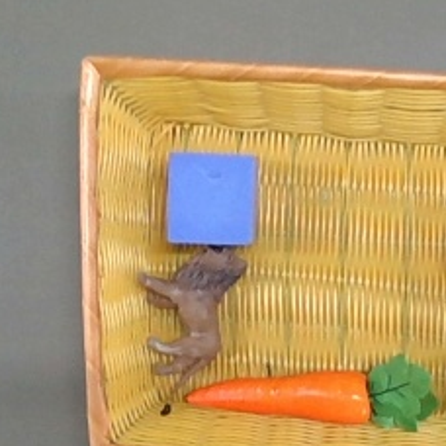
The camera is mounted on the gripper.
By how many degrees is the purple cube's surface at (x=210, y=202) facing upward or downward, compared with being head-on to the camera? 4° up.
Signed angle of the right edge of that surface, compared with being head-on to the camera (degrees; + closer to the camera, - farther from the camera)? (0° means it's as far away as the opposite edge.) 9
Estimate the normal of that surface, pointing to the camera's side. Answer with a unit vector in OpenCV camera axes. x=-0.15, y=-0.05, z=-0.99
